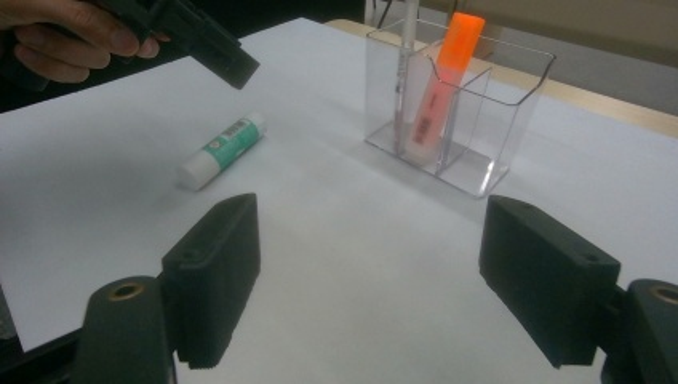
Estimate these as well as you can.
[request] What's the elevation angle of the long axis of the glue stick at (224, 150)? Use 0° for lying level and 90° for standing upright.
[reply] 1°
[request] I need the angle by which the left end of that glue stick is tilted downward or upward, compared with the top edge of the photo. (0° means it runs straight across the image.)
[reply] downward by 39°
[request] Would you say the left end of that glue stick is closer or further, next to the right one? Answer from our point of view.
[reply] closer
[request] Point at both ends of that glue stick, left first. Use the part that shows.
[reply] (182, 184) and (264, 118)
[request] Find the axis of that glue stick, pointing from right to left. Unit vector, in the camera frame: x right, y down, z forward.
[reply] (-0.47, 0.62, -0.62)
